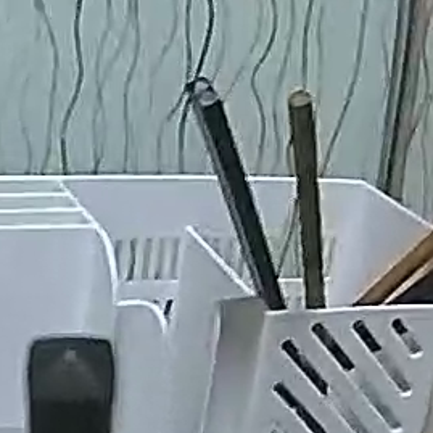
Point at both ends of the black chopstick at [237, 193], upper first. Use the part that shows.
[197, 75] and [275, 311]
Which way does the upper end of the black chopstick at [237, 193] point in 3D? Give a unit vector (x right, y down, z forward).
x=-0.25, y=-0.71, z=-0.66
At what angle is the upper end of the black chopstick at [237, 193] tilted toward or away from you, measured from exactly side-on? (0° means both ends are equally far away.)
Toward by 41 degrees
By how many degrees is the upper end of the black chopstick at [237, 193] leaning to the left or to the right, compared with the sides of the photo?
Left by 18 degrees
